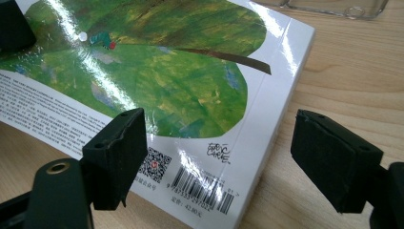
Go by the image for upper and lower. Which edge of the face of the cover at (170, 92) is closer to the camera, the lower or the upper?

the lower edge

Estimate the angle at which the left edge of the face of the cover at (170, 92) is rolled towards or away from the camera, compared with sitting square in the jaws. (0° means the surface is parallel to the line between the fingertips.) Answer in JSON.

{"direction": "away", "degrees": 4}

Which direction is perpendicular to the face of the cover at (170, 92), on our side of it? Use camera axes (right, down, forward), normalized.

[-0.07, -0.20, -0.98]

